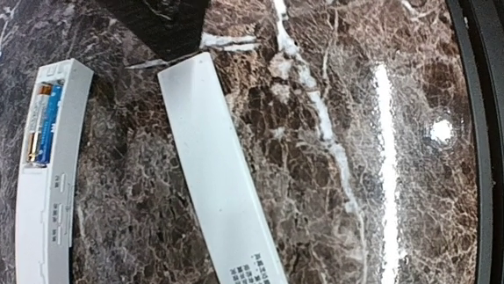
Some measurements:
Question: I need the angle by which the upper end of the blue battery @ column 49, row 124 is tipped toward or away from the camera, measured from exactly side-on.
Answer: 11° away

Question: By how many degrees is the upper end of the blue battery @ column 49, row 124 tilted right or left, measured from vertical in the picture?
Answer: 11° right

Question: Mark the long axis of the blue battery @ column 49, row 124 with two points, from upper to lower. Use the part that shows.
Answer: column 58, row 85 and column 43, row 164

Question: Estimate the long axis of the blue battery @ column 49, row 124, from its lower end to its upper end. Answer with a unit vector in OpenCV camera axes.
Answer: x=0.10, y=-0.97, z=0.21

